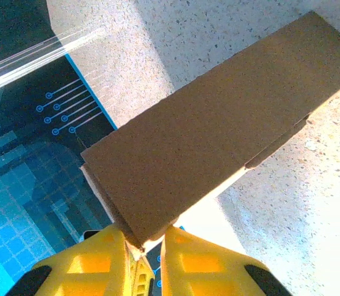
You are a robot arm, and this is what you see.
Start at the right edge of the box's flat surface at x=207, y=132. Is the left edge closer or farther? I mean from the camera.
closer
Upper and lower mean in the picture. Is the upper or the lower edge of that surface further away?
upper
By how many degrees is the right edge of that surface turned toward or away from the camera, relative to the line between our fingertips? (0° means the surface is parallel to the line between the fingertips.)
away by 2°
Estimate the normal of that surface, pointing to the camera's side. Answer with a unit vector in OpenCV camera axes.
[0.12, -0.37, -0.92]
